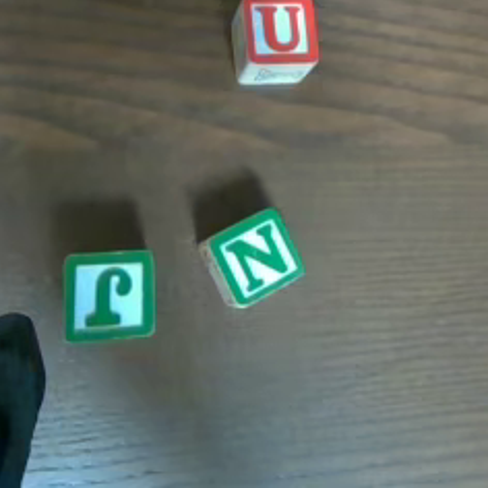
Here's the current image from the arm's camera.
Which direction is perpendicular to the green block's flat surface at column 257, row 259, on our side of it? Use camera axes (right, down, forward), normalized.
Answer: (0.14, -0.04, -0.99)
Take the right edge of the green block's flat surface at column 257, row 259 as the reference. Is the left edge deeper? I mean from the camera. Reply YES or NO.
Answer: NO
